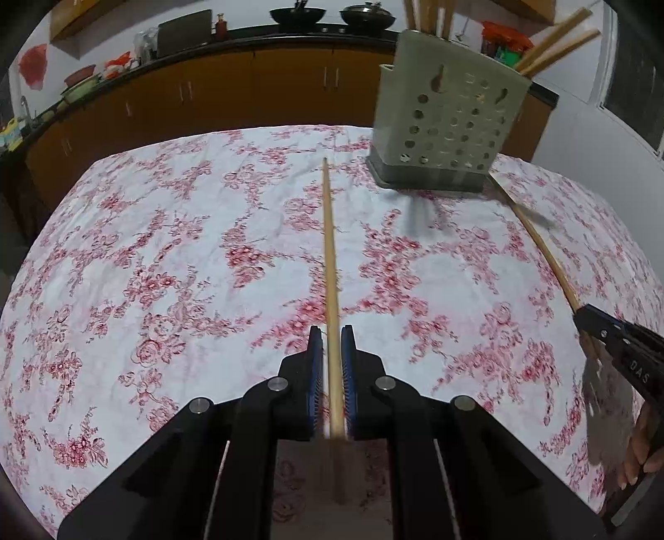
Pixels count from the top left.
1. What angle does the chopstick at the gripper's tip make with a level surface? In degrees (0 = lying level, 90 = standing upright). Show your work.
Ends: upper (325, 158); lower (337, 439)
Axis, lower to upper (right, down, forward): x=-0.04, y=-0.79, z=0.62
Up: x=0.07, y=-0.60, z=-0.79
Result: 1°
